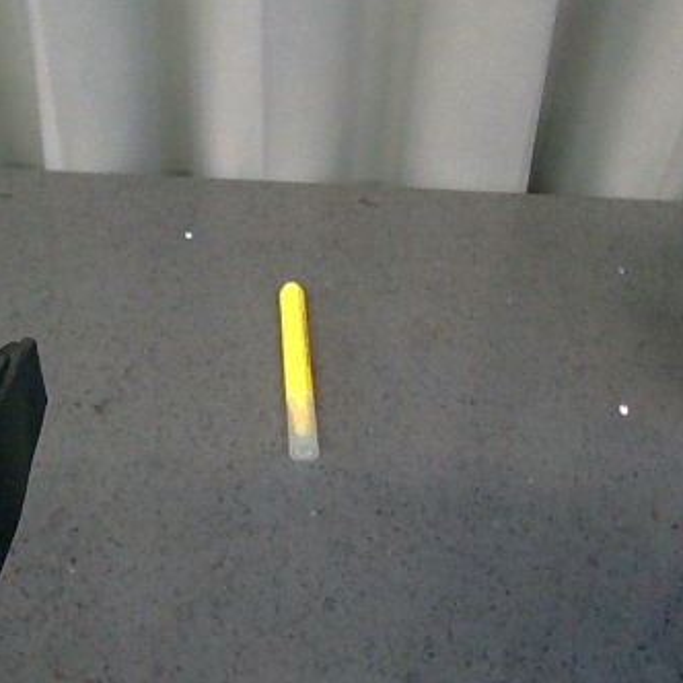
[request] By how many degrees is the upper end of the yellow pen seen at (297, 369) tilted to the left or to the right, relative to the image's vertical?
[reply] 5° left
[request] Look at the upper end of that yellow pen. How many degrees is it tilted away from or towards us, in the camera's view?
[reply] 44° away
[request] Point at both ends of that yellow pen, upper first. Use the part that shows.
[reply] (290, 282) and (305, 460)
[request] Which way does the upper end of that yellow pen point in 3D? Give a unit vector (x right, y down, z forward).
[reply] x=-0.10, y=-0.70, z=0.71
